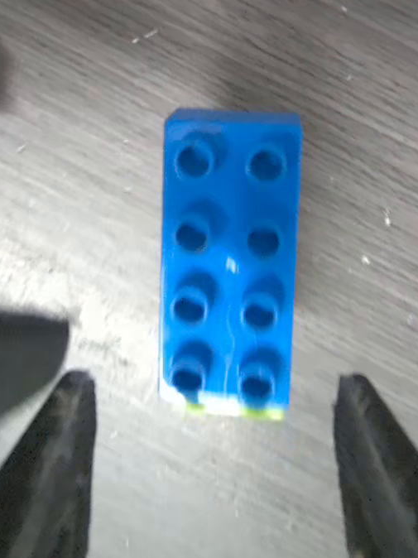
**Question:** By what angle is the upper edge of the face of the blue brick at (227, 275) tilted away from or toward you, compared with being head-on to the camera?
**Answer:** 22 degrees toward

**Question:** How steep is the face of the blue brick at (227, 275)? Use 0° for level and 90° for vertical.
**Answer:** 3 degrees

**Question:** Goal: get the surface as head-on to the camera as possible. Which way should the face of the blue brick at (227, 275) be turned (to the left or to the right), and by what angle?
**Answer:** turn it 5 degrees right

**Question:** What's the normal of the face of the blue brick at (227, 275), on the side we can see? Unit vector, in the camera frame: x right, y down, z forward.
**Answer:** (-0.11, 0.37, -0.92)

